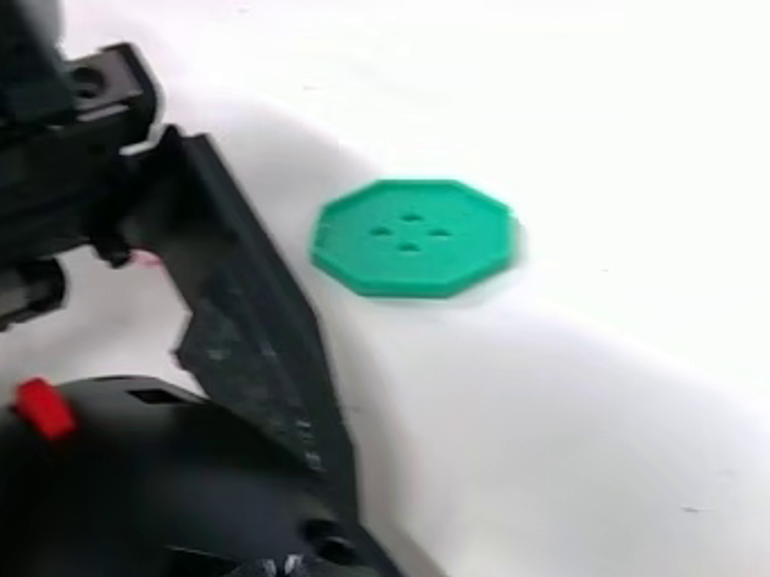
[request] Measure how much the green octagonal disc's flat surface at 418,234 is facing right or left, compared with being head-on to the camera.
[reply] Right by 5°
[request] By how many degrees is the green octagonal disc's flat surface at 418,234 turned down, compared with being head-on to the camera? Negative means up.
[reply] -60
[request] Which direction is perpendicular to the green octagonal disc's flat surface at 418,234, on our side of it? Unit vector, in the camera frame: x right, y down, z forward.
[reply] [0.03, -0.84, -0.54]
